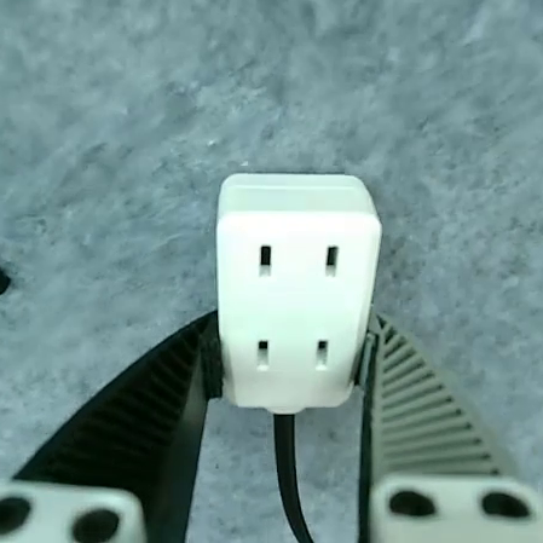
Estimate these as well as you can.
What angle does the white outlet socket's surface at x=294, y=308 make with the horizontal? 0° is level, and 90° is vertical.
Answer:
5°
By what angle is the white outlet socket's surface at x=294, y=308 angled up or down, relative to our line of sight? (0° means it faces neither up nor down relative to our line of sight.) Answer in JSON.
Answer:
{"direction": "down", "degrees": 39}
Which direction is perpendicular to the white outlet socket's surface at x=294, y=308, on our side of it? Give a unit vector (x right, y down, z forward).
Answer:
(-0.01, 0.57, -0.82)
